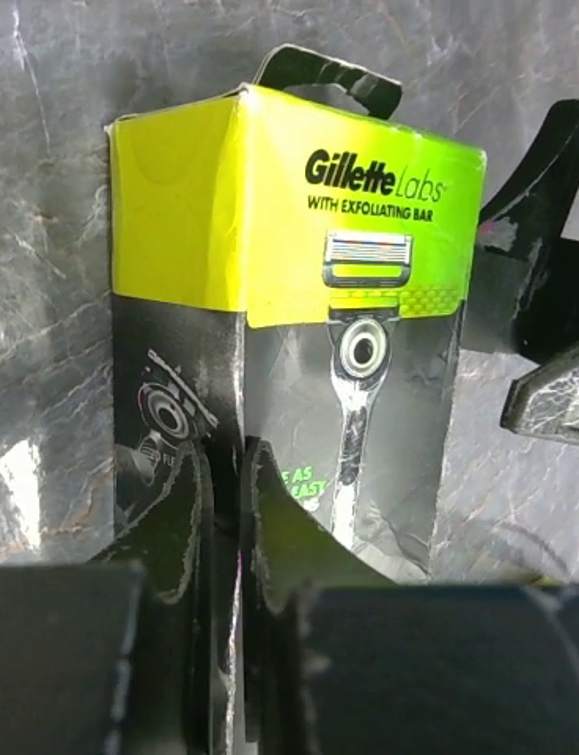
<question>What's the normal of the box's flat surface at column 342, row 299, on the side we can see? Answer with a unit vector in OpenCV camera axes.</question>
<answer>(0.70, 0.23, -0.68)</answer>
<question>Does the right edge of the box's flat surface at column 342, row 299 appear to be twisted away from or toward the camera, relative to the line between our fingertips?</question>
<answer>away from the camera</answer>
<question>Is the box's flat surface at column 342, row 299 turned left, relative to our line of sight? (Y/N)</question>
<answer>N</answer>
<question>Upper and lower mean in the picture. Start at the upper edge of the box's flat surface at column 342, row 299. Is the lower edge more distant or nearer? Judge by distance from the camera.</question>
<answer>more distant</answer>
